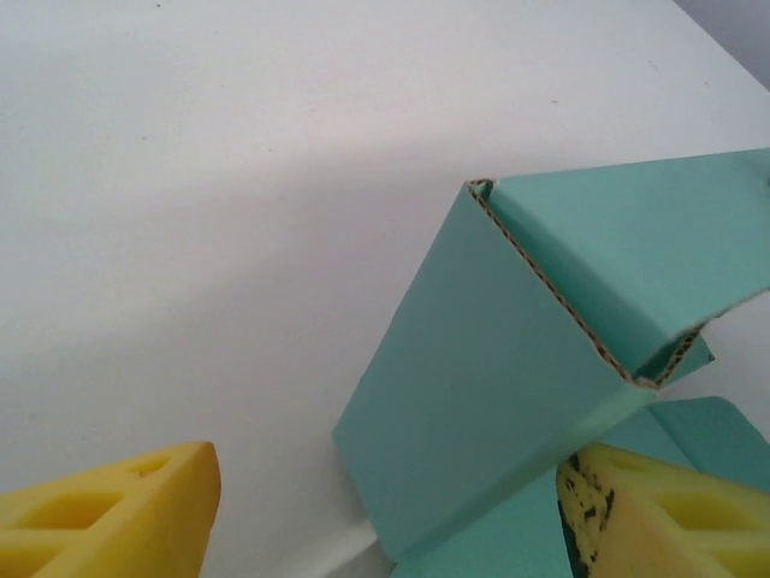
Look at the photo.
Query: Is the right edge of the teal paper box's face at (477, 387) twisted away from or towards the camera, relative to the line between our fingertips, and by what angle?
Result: towards the camera by 53°
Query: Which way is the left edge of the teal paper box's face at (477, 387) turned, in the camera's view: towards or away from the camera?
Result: away from the camera
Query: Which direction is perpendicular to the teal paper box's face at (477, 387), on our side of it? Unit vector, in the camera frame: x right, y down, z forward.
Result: (-0.81, 0.18, -0.56)
